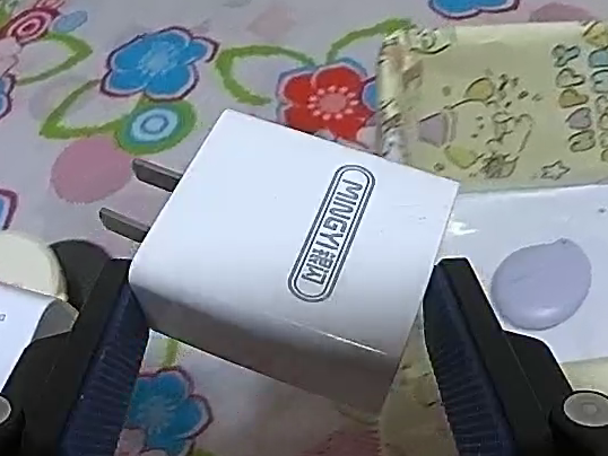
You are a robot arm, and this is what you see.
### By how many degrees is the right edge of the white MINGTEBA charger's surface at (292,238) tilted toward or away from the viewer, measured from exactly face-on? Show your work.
Normal (right, down, forward): (0.00, -0.49, -0.87)
Result: toward the viewer by 1°

